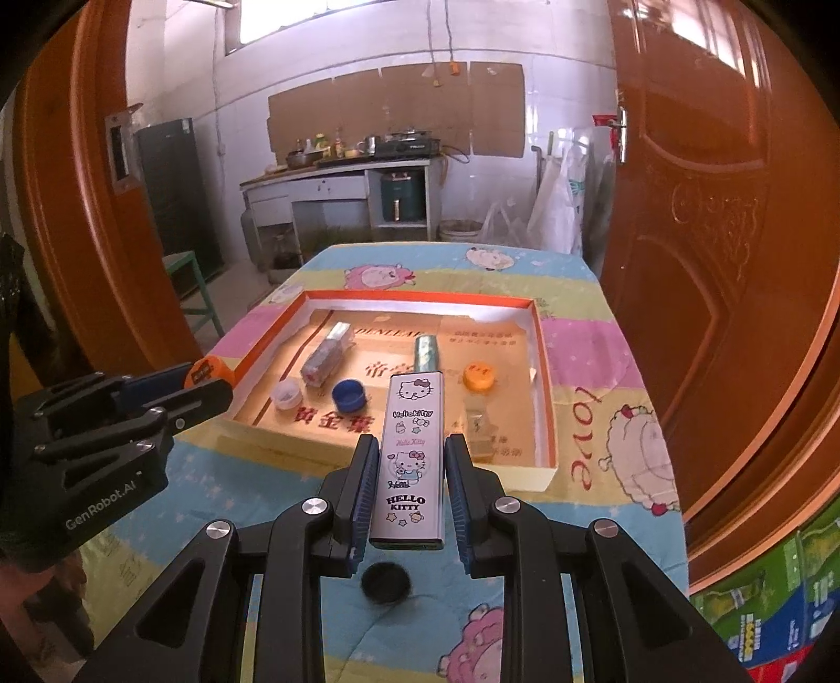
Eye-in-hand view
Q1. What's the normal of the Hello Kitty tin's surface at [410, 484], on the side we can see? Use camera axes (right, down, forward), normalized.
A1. (-0.09, -0.74, -0.66)

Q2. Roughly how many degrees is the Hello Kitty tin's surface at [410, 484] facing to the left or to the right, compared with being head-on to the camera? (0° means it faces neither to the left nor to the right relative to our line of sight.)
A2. 7° to the left.

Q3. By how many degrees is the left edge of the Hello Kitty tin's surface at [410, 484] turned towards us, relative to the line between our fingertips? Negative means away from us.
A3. -6

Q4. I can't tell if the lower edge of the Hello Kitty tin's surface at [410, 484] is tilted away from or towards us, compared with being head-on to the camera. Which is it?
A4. Towards us.

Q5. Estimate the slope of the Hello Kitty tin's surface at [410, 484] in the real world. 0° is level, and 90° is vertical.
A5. 6°.

